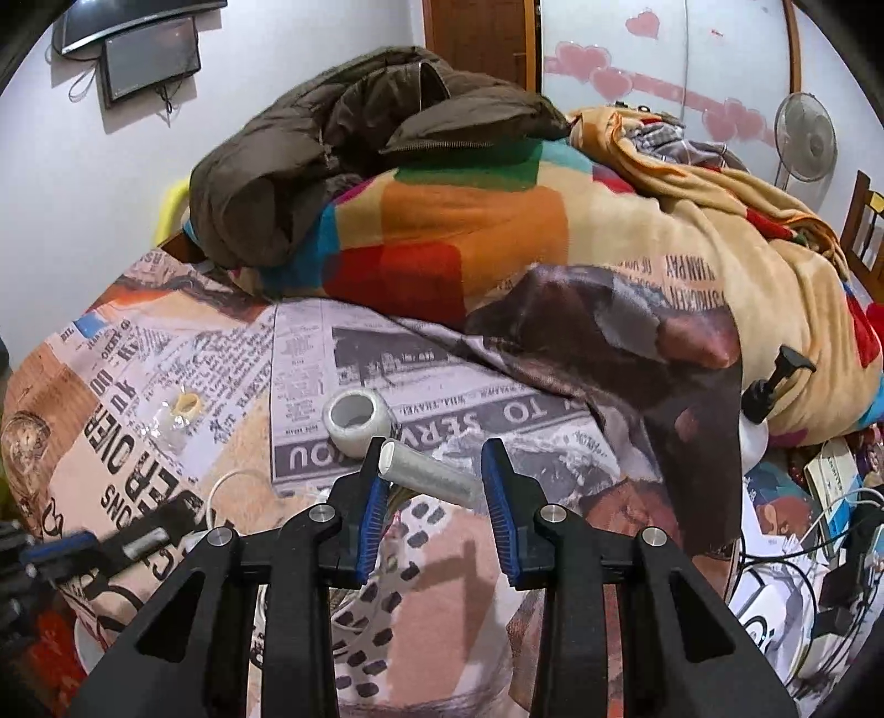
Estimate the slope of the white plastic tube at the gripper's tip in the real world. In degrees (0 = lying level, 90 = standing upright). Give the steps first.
Ends: left (378,455); right (479,496)
Axis, right to left (right, down, forward): x=-0.65, y=-0.50, z=-0.57
Up: x=-0.05, y=-0.68, z=-0.73
Result: 52 degrees
